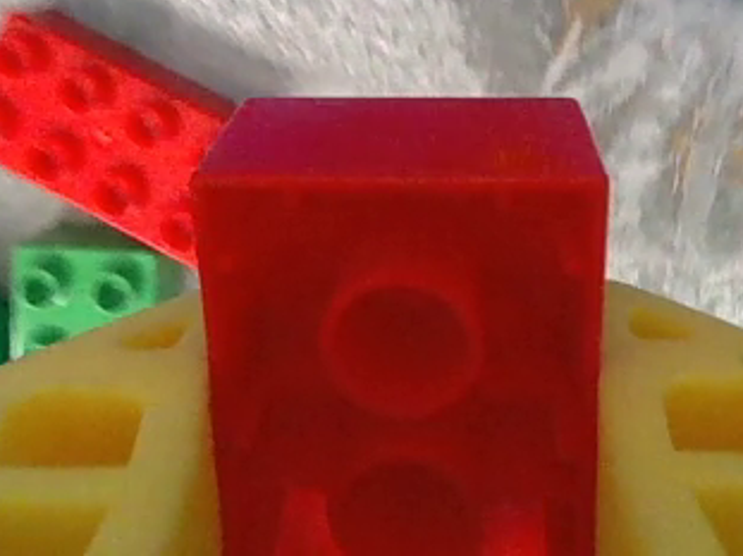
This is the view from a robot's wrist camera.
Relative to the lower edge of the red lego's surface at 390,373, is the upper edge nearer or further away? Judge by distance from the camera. Nearer
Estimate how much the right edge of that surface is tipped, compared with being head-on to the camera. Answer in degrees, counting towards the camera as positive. 4
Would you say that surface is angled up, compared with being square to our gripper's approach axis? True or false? True
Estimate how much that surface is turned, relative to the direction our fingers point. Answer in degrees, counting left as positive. 3
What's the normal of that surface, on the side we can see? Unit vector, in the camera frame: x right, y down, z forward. (-0.07, 0.43, -0.90)
